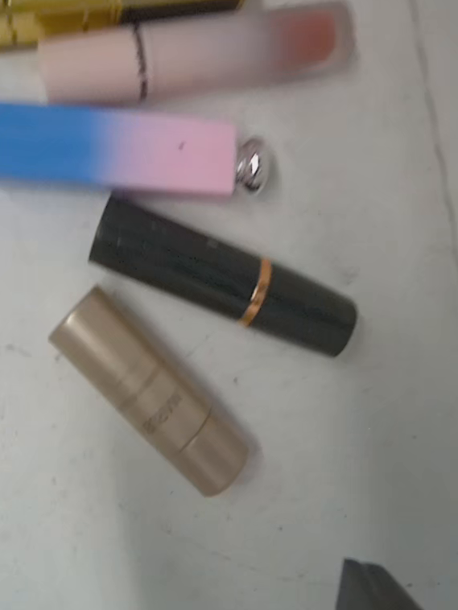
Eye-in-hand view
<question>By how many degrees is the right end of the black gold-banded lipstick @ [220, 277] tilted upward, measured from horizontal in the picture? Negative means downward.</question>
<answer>-23</answer>
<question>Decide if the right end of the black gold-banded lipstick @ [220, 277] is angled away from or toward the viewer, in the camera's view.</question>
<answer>Away.</answer>
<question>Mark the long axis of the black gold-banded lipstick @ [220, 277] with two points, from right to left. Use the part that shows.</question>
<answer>[352, 333] and [98, 225]</answer>
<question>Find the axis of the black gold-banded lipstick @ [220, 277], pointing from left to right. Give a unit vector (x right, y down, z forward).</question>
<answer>[0.90, 0.35, 0.27]</answer>
